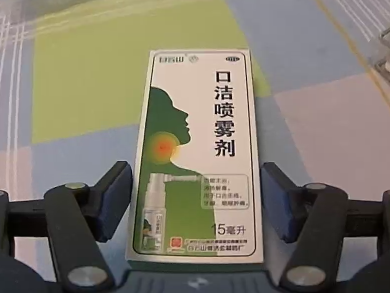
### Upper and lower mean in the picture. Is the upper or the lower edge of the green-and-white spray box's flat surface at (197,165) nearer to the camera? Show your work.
Normal (right, down, forward): x=-0.05, y=-0.44, z=-0.89
Result: the lower edge

